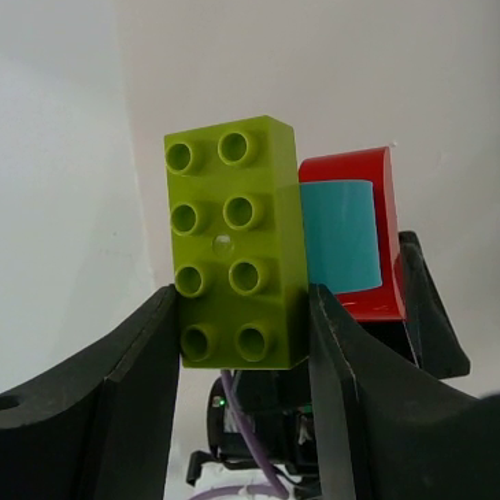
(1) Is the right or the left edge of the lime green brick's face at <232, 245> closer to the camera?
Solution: Right
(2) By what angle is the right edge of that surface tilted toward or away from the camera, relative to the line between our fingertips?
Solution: 17° toward
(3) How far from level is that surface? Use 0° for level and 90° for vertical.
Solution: 87°
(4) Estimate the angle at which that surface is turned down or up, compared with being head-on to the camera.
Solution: 0°
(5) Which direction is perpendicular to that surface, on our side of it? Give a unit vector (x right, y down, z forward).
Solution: x=-0.32, y=0.01, z=-0.95
